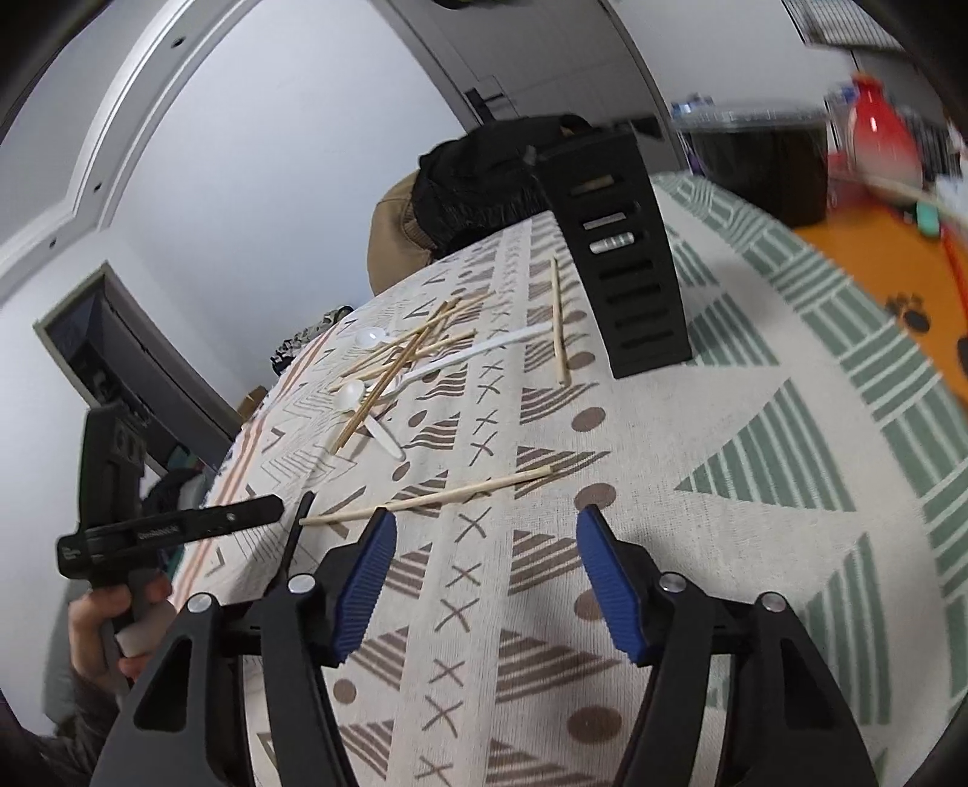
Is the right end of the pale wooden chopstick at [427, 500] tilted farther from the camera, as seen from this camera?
No.
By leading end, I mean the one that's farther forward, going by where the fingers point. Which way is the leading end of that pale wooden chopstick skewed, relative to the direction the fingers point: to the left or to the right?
To the left.
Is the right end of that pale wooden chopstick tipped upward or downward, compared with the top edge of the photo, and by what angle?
Upward by 12°.
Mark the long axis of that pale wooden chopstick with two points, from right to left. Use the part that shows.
[553, 470] and [300, 523]
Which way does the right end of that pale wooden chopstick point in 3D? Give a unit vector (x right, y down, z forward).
(0.87, -0.31, -0.39)
